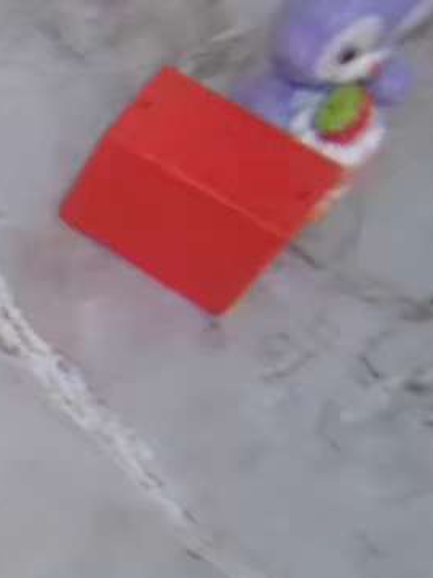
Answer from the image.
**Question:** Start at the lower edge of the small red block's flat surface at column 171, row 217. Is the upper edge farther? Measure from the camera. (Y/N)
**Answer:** N

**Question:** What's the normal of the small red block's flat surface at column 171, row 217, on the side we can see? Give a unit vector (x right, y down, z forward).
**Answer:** x=-0.42, y=0.53, z=-0.74

